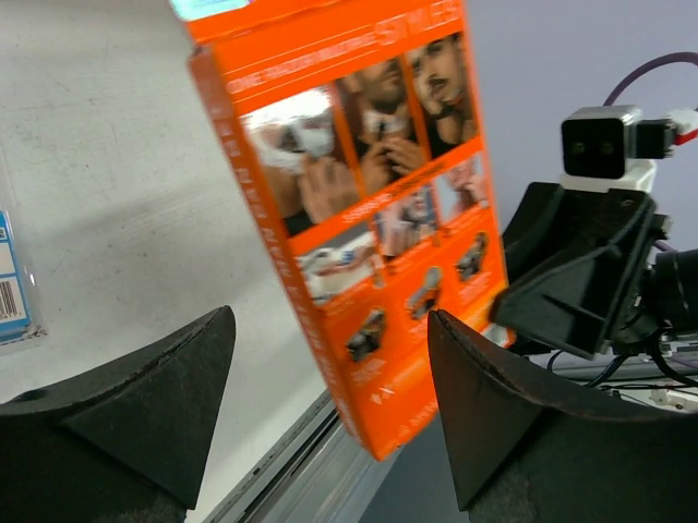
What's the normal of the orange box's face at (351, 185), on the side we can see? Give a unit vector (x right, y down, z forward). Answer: (0.55, 0.22, -0.80)
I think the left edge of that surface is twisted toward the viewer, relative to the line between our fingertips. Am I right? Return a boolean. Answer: True
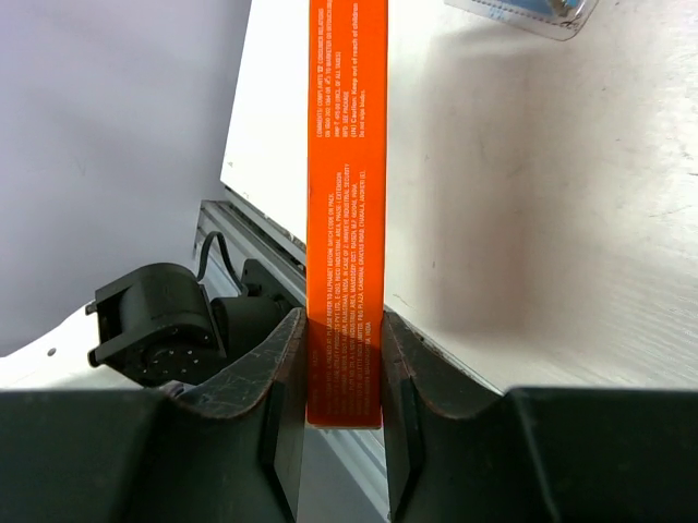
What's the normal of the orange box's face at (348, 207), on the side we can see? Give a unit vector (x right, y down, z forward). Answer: (-0.01, 0.04, -1.00)
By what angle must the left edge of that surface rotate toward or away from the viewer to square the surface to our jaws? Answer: Turn it 1° toward the viewer.
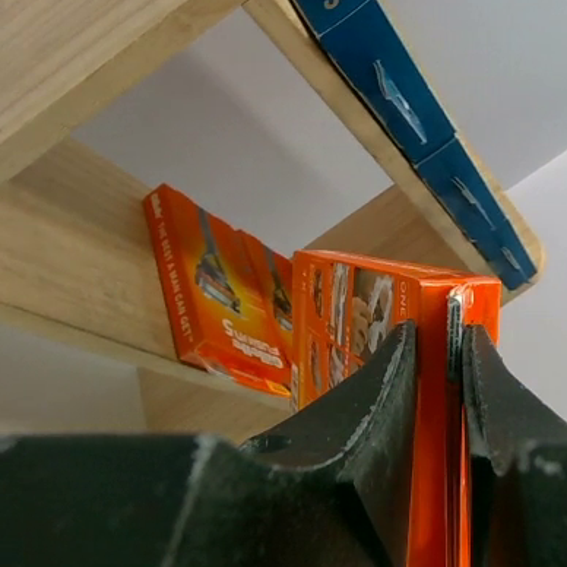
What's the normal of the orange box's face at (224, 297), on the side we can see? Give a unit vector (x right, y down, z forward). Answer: (0.76, -0.56, -0.33)
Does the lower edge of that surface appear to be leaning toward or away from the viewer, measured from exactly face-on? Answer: Toward.
